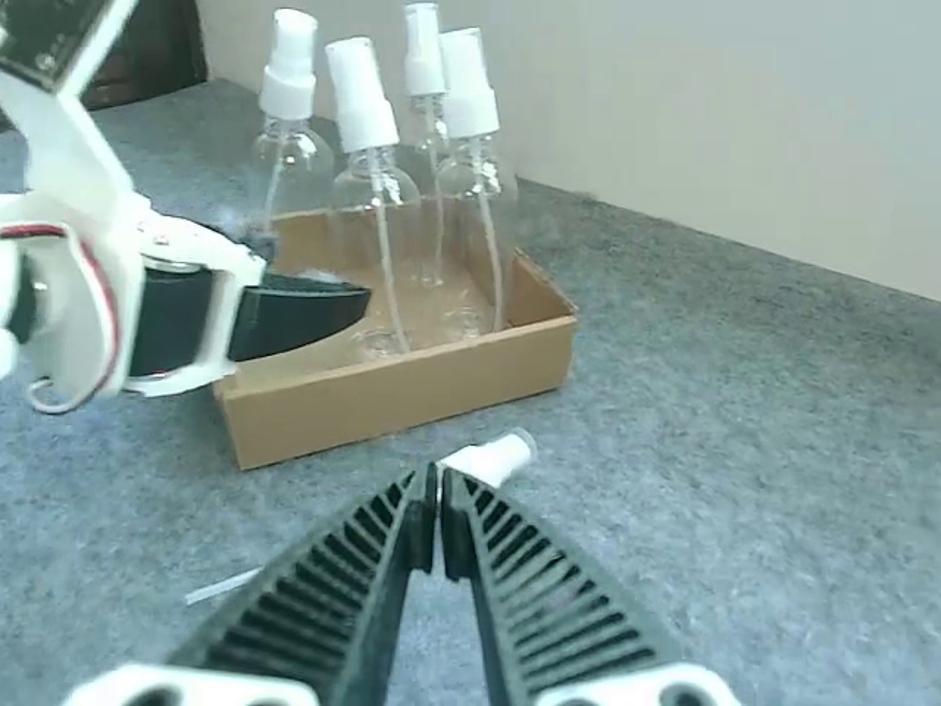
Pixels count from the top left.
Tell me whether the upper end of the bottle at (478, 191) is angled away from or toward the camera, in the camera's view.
toward
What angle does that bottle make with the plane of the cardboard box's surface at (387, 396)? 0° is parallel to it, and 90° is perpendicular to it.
8°
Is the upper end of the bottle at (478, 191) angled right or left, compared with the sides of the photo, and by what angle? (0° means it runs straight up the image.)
left by 5°
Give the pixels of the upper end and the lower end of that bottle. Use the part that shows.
(462, 29) and (492, 336)
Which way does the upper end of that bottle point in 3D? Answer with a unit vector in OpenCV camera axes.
(-0.10, -0.82, -0.57)
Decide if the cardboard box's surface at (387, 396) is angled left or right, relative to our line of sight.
right
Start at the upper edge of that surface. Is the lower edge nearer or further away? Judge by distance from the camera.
further away
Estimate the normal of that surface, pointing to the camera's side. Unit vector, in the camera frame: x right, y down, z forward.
(0.38, 0.61, -0.70)
